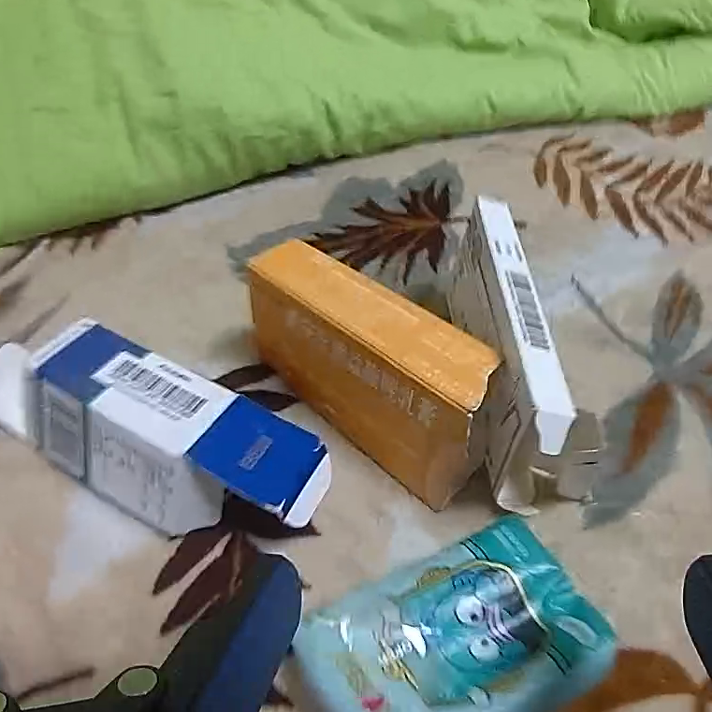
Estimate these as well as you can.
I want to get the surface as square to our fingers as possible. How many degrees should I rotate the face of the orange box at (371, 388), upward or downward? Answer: Turn it up by 16 degrees
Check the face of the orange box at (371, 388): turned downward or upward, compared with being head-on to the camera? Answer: Down
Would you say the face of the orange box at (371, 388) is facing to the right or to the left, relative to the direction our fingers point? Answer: Left
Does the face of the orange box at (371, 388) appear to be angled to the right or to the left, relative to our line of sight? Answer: Left
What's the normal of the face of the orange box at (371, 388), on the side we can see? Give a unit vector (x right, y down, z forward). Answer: x=-0.70, y=0.37, z=-0.61
